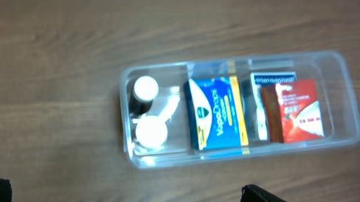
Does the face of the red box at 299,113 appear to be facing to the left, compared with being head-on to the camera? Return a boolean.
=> false
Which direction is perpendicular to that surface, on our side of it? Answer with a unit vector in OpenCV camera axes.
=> (0.40, -0.14, -0.90)
